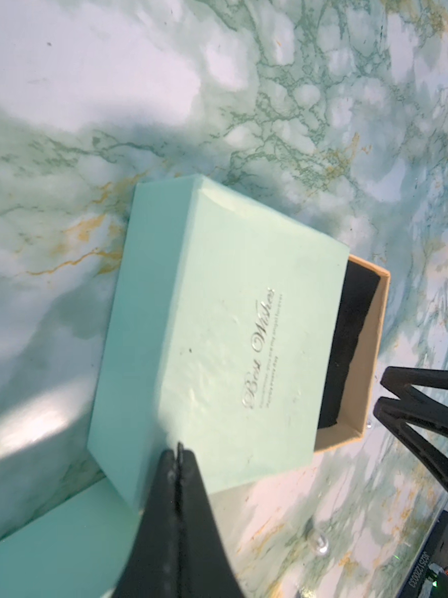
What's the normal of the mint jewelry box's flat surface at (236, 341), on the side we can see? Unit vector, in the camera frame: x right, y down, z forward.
x=0.71, y=0.13, z=-0.69

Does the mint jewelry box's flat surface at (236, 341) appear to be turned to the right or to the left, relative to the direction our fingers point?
Right

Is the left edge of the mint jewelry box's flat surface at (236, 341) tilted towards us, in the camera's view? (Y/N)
Y

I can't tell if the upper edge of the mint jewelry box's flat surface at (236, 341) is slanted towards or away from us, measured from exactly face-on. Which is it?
Towards

